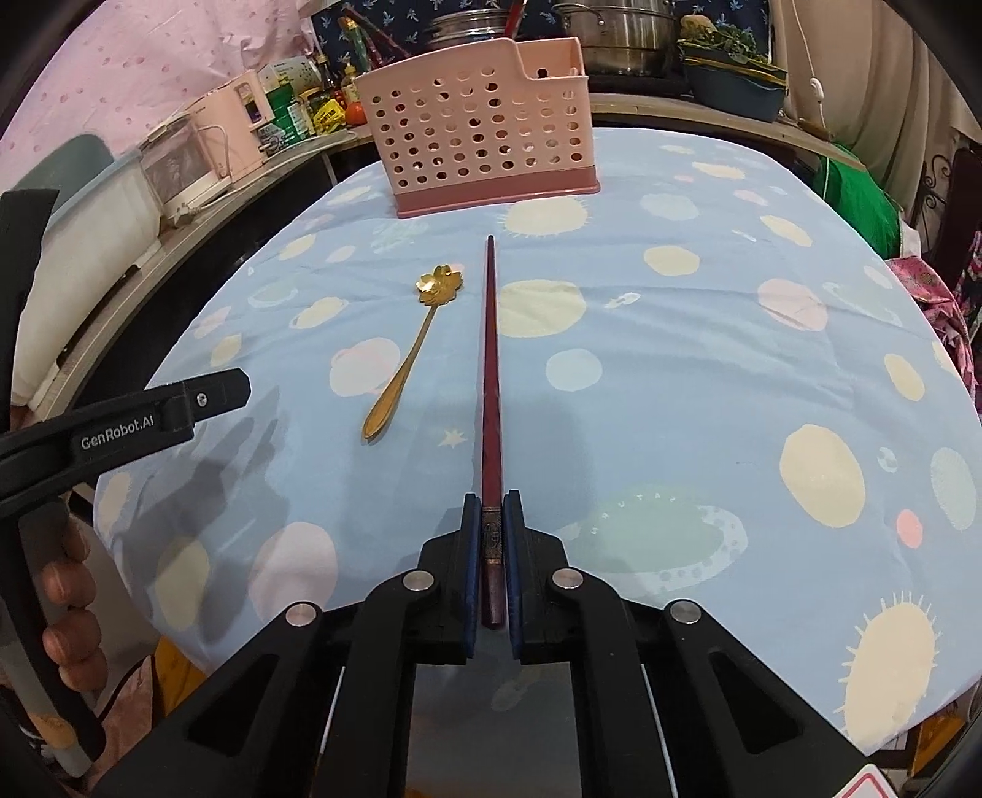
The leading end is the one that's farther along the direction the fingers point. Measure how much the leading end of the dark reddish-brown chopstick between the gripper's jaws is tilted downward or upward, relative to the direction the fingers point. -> 36° upward
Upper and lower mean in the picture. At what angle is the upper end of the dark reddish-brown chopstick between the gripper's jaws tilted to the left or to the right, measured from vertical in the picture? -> 0°
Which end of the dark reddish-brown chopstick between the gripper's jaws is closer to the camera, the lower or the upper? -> the lower end
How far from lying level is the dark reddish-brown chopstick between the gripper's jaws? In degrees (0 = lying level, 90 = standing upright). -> 2°
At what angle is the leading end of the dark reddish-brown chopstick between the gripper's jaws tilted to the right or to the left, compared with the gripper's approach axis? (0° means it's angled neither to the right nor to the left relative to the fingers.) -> 1° to the left
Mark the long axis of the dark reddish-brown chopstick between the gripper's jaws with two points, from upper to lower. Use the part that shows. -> 490,236 and 493,628
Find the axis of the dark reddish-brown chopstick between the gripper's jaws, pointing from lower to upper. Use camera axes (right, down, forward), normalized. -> [0.00, -0.75, 0.66]
